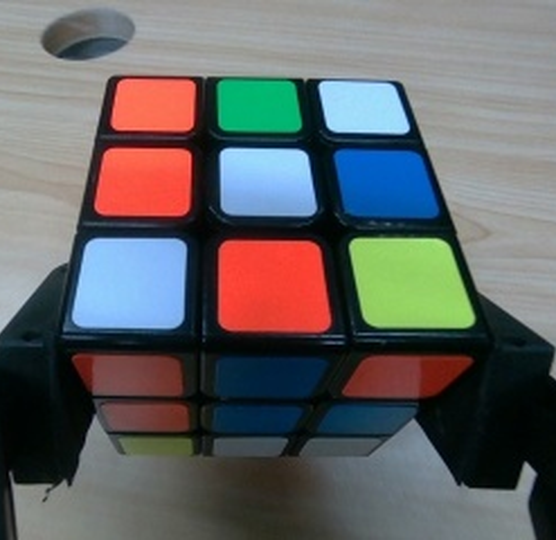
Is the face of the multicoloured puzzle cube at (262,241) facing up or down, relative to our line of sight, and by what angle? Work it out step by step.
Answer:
Normal (right, down, forward): (0.13, -0.54, -0.83)
Result: up by 36°
